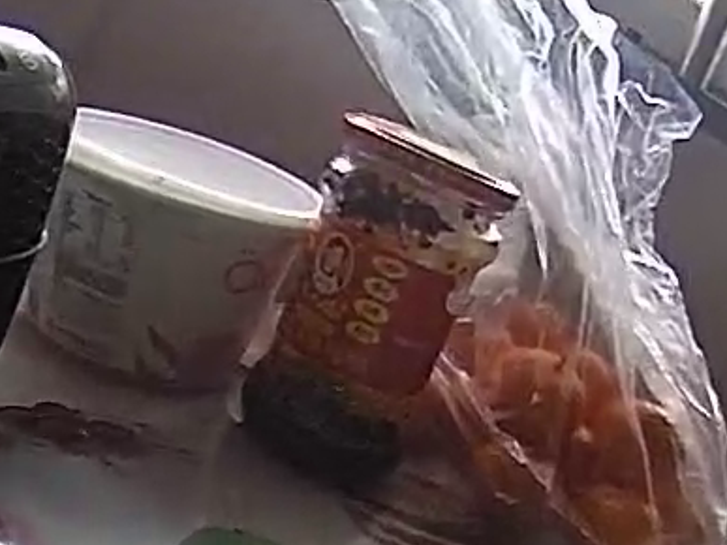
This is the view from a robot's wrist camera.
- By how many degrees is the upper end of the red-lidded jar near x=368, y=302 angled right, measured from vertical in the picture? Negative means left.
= 21
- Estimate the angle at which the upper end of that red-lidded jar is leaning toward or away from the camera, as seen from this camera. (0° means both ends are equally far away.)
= Toward by 14 degrees
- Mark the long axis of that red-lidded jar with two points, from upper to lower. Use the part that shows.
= x=430, y=138 and x=302, y=468
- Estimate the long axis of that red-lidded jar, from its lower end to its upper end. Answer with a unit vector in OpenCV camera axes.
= x=0.37, y=-0.91, z=-0.21
